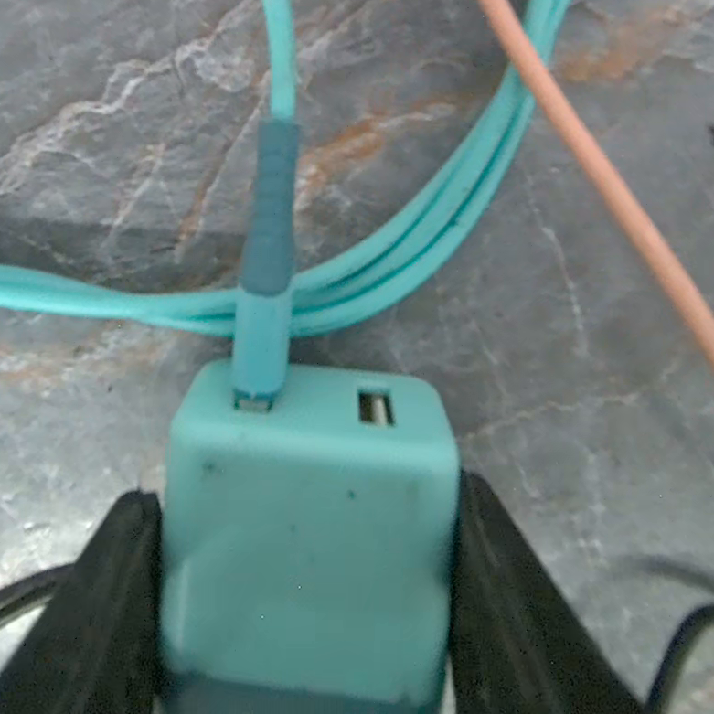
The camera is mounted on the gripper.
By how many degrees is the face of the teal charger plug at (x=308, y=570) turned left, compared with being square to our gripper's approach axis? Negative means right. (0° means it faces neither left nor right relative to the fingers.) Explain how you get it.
Normal (right, down, forward): (0.06, 0.22, -0.97)
Fingers: (-0.09, -0.69, 0.72)
Result: 3
